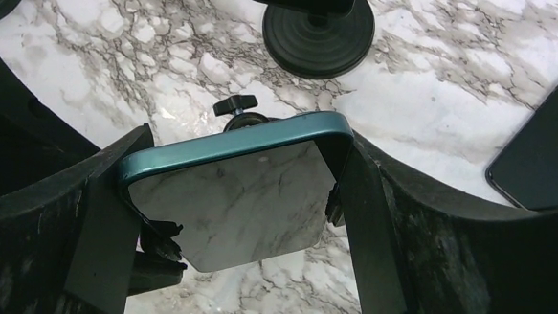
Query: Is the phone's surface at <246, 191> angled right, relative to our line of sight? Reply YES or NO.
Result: YES
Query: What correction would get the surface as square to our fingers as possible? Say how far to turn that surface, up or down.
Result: Turn it 2 deg up
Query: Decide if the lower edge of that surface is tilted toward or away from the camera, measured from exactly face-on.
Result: Away from the camera
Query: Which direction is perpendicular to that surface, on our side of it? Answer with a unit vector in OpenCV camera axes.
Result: [0.24, 0.87, -0.43]
